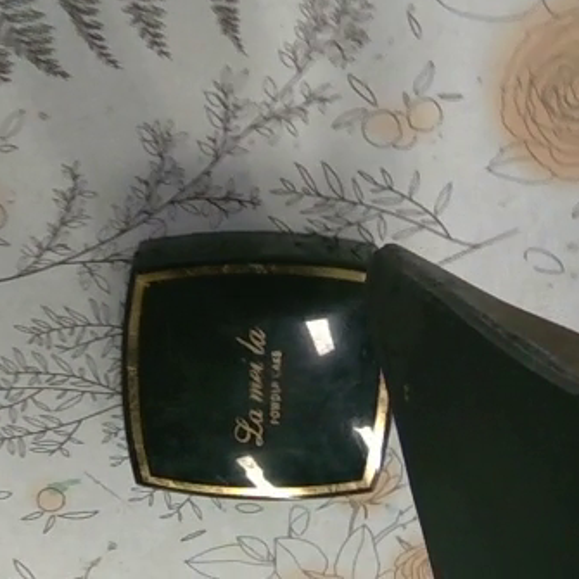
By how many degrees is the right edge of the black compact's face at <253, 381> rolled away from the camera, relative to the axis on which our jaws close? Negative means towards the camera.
-3
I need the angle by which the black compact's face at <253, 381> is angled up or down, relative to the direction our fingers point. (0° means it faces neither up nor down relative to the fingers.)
36 deg up
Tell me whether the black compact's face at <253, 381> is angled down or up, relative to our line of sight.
Down
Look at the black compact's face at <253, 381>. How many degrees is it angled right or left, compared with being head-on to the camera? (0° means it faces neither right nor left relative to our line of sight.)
3 deg right
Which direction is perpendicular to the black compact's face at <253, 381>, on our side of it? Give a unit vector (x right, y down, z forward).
x=0.10, y=0.39, z=-0.92
